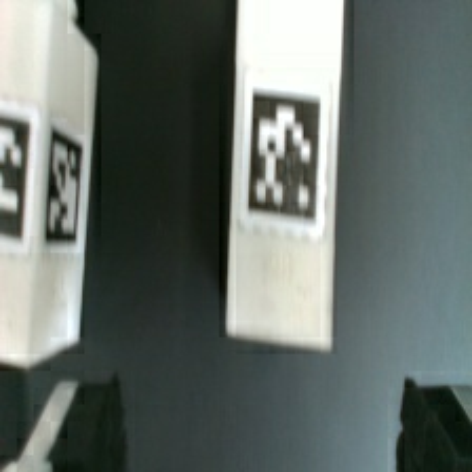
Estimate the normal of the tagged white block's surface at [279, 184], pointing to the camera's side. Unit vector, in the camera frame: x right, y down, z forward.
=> [-0.03, 0.00, -1.00]
